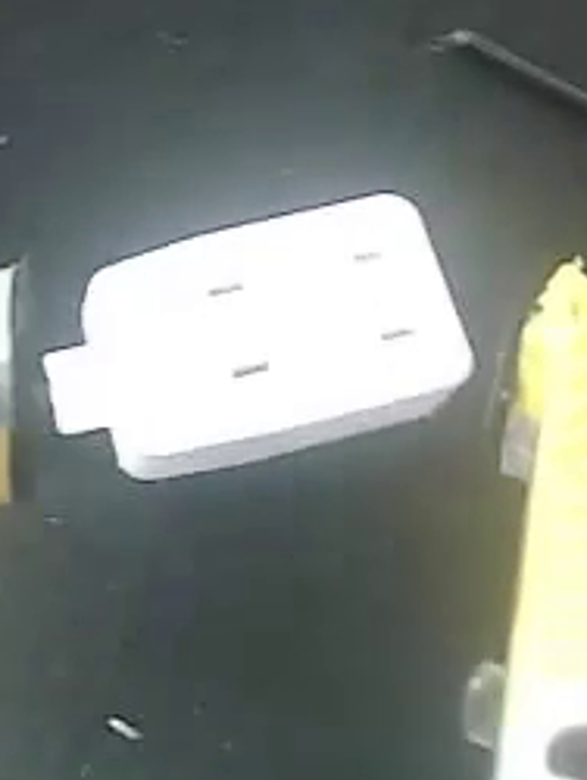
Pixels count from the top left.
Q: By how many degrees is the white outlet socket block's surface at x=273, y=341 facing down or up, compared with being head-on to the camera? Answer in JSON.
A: {"direction": "up", "degrees": 18}
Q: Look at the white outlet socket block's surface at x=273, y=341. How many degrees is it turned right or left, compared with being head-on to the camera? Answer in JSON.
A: {"direction": "right", "degrees": 8}
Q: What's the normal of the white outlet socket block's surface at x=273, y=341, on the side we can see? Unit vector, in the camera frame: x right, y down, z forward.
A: (0.15, -0.28, -0.95)
